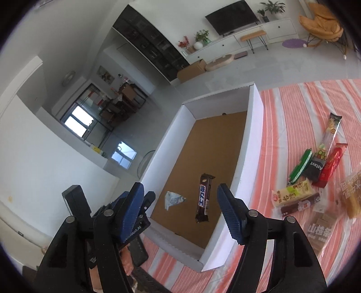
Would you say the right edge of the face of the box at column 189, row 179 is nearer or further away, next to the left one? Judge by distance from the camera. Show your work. Normal (right, down, forward): x=-0.60, y=-0.57, z=-0.56
Result: nearer
